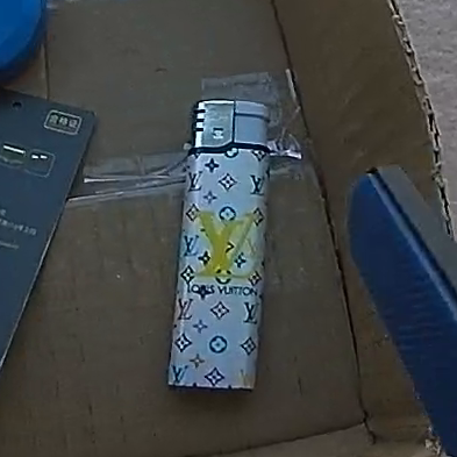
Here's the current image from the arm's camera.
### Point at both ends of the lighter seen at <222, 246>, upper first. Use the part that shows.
<234, 101> and <206, 389>

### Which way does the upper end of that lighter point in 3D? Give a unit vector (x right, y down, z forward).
x=0.07, y=-0.98, z=0.19

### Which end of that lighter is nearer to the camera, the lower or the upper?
the lower end

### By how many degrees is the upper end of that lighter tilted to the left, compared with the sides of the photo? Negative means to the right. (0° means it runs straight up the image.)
-5

